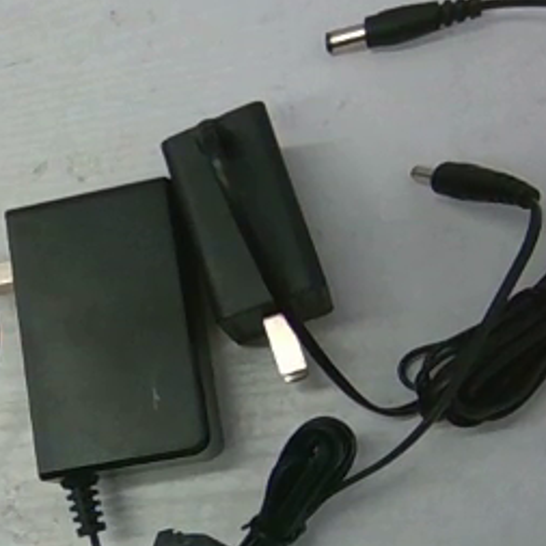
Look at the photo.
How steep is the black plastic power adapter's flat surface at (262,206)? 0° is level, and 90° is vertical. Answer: 3 degrees
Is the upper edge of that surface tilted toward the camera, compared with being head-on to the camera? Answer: no
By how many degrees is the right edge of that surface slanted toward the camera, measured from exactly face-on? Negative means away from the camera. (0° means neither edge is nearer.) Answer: 3
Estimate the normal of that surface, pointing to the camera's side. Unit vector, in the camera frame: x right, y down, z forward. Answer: x=-0.04, y=-0.24, z=-0.97
